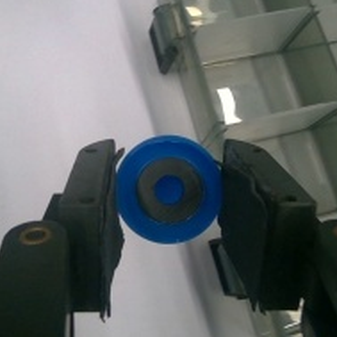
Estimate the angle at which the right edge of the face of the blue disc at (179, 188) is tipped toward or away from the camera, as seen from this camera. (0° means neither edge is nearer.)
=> Away by 5 deg
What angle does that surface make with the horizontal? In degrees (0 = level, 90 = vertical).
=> 15 deg
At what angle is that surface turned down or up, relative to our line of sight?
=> Down by 5 deg
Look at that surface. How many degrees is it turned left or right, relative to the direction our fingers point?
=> Left by 2 deg
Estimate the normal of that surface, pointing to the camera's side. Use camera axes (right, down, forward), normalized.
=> x=0.06, y=0.03, z=-1.00
